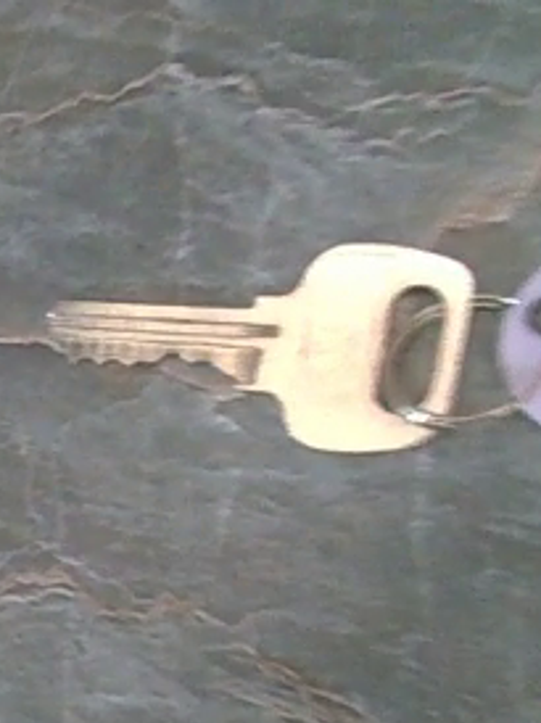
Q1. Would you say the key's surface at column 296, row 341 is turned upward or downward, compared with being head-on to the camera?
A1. Up

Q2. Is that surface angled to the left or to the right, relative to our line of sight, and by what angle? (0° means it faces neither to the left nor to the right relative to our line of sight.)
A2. 9° left

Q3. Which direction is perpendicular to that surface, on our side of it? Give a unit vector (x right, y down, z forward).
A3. x=-0.18, y=-0.17, z=-0.97

